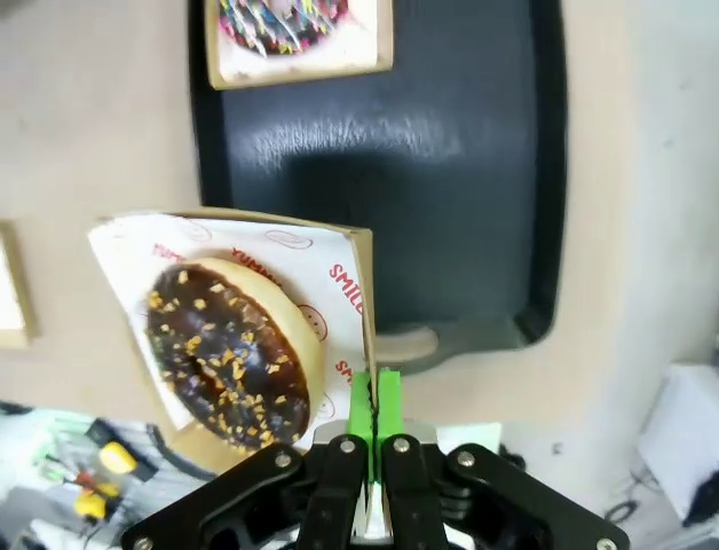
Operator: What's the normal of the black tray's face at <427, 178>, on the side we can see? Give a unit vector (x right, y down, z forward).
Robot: (-0.03, 0.34, -0.94)
